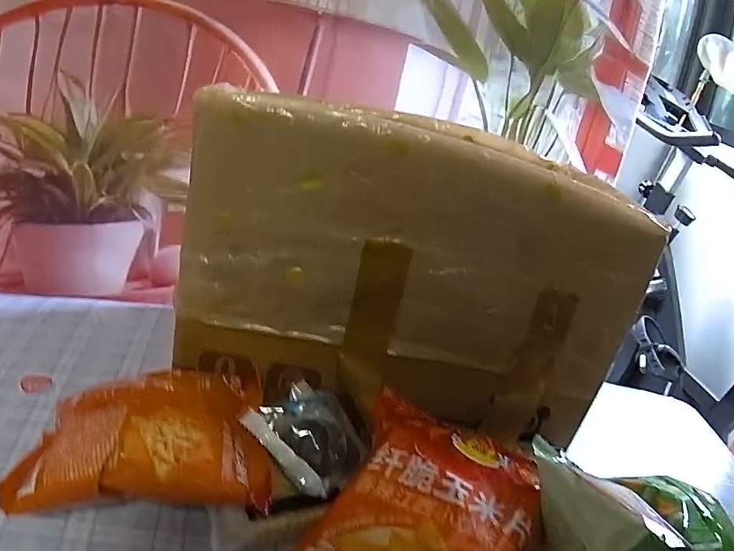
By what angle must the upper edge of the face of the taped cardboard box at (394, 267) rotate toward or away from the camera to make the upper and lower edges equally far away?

Turn it away from the camera by 19 degrees

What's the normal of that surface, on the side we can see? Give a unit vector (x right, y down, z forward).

x=0.06, y=0.33, z=-0.94

